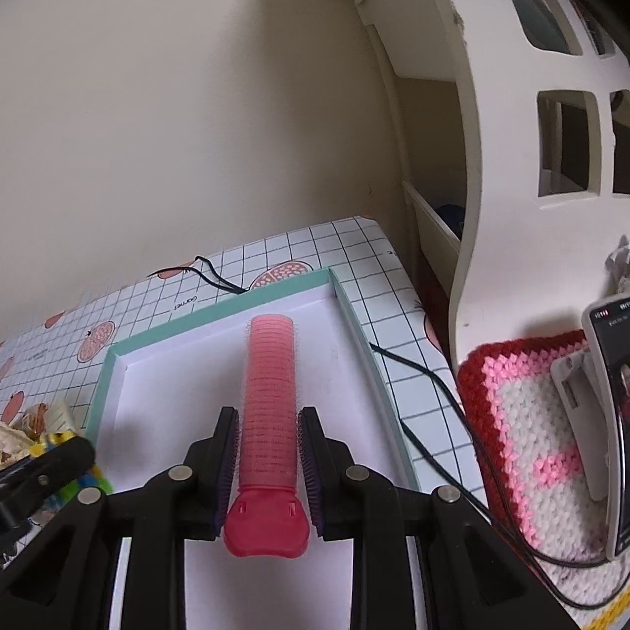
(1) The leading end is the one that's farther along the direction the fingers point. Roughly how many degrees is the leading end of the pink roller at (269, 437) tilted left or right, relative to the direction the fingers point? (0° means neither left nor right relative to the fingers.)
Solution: 2° right
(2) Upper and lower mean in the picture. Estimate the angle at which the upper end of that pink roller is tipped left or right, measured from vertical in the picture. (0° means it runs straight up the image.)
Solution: 2° right
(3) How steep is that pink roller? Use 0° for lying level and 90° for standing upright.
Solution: 0°
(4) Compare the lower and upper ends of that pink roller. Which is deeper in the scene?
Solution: the upper end
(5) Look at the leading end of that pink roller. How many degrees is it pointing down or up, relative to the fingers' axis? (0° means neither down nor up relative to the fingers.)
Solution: 33° up
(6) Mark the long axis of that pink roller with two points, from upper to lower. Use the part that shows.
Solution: (272, 314) and (264, 558)
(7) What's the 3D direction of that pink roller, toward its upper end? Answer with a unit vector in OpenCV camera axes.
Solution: [-0.08, -0.69, 0.72]
